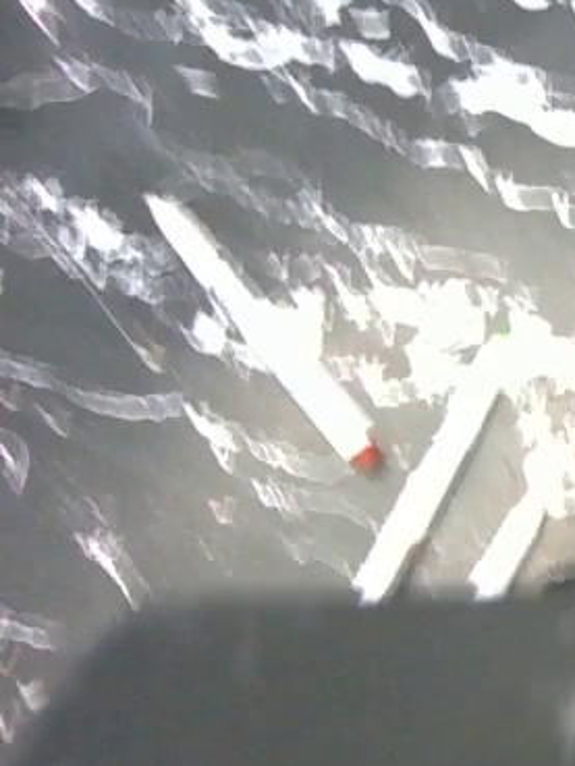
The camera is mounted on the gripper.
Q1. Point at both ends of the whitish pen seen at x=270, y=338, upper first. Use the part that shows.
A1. x=151, y=194 and x=377, y=467

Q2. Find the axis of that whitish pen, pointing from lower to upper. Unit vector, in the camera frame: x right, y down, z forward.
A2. (-0.54, -0.75, 0.38)

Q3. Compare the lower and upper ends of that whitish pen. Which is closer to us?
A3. Lower.

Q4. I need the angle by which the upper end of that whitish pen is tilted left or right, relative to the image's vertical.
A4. 40° left.

